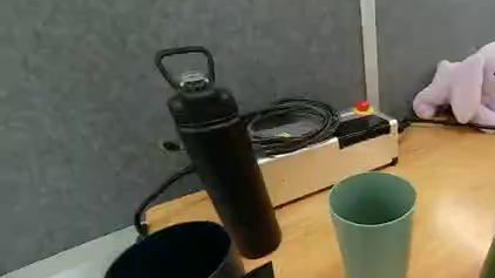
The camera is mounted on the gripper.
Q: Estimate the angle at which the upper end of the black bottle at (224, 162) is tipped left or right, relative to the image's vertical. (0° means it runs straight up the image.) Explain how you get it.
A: Ends: upper (175, 48); lower (265, 254)
Result: left by 24°
